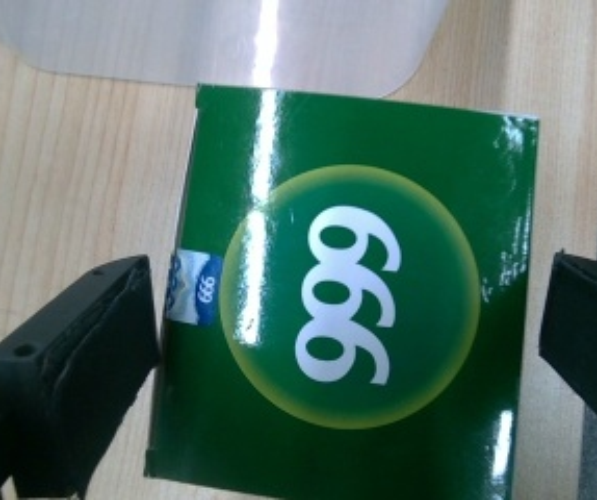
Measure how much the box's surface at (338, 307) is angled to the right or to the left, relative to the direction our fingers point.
Left by 4°

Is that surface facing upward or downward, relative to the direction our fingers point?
Up

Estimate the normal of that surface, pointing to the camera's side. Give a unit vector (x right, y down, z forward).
(-0.07, -0.09, -0.99)

